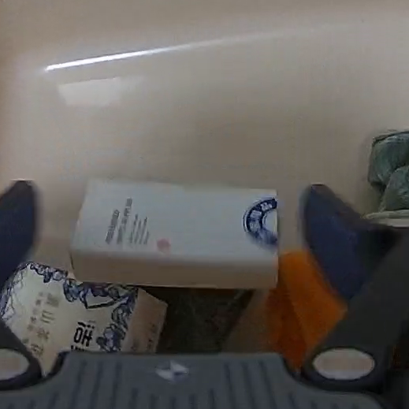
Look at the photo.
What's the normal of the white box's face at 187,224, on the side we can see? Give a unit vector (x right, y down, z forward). [0.01, -0.51, -0.86]
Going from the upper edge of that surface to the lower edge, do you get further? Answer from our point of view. Nope
